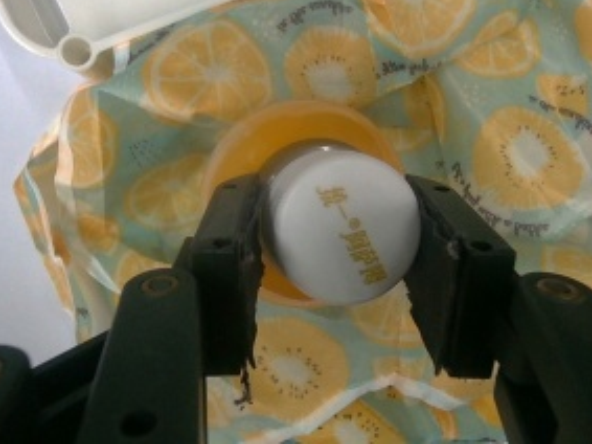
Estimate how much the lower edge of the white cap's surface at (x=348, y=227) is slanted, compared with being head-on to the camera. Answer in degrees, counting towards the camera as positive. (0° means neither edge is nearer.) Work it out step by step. Normal (right, down, forward): (0.12, 0.05, -0.99)
Result: -3
